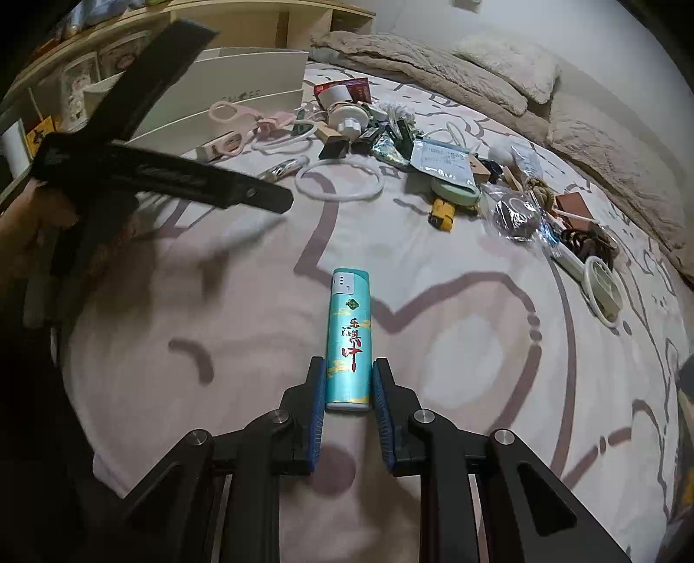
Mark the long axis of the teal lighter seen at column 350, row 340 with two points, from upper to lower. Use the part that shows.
column 355, row 268 and column 345, row 411
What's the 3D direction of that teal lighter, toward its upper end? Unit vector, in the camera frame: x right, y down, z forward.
x=0.07, y=-0.79, z=0.61
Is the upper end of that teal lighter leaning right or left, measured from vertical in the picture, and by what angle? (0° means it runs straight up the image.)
4° right
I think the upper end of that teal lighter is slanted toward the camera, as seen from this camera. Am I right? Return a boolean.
False
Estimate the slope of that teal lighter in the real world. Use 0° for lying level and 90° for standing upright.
1°
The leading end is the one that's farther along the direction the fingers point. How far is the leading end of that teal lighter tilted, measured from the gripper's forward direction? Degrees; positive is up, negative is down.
41
